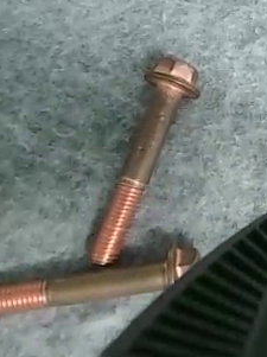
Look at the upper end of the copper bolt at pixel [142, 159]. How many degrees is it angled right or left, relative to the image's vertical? 22° right
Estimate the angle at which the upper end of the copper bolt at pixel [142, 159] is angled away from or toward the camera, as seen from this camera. 6° away
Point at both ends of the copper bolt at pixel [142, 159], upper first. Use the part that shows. [181, 60] and [100, 264]
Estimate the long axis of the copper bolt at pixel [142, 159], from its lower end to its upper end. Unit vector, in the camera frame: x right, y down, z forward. x=0.34, y=-0.94, z=0.06
